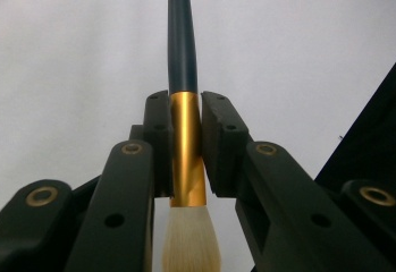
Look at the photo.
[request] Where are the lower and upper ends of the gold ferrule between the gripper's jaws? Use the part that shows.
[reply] x=190, y=206 and x=185, y=91
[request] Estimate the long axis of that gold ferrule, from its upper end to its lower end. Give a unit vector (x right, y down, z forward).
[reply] (0.06, 0.97, -0.23)
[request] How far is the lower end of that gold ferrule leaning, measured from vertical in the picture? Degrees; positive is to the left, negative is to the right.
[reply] -3
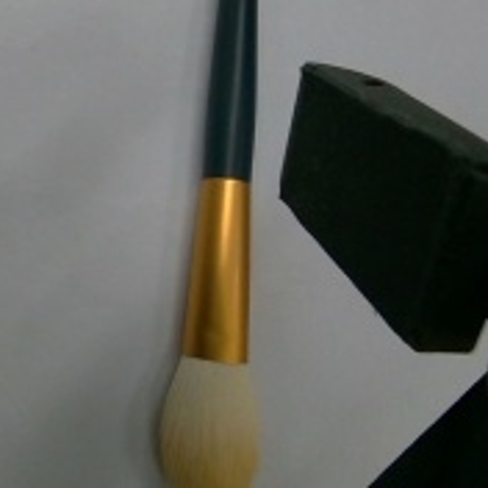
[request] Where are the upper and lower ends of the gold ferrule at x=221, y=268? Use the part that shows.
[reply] x=225, y=178 and x=216, y=362
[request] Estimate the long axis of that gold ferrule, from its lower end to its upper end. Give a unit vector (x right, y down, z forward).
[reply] (0.06, -0.99, 0.09)
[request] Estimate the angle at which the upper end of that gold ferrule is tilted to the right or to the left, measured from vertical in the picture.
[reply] 3 degrees right.
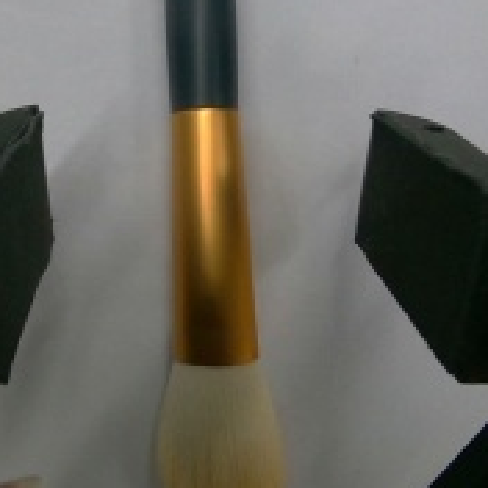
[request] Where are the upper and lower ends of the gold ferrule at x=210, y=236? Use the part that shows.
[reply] x=204, y=110 and x=217, y=363
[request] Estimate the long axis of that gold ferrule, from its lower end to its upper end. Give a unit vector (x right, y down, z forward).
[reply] (-0.04, -1.00, -0.07)
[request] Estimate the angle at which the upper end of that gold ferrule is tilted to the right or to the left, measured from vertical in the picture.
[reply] 3 degrees left.
